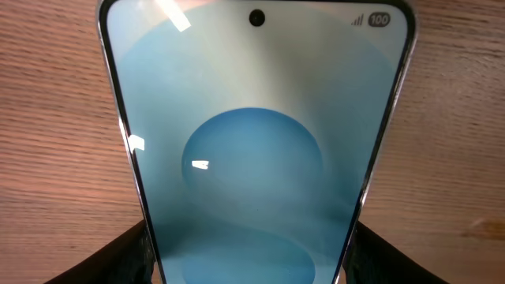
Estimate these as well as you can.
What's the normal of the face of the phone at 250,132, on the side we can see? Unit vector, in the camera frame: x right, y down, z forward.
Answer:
(0.03, 0.44, -0.90)
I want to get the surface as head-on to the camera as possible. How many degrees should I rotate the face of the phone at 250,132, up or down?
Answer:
turn it up by 24 degrees
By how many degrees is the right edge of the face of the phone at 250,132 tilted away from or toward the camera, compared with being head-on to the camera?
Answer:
away by 1 degree
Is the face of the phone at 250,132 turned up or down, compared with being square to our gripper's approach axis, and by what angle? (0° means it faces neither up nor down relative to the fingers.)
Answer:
0 degrees
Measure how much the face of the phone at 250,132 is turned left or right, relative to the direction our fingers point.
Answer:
right by 2 degrees
